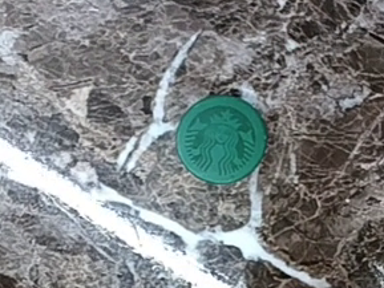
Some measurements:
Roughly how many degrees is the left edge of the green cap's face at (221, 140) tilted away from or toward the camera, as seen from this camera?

3 deg away

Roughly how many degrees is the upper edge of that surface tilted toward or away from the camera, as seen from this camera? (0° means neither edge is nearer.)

3 deg toward

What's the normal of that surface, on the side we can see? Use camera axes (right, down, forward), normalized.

[-0.12, 0.06, -0.99]

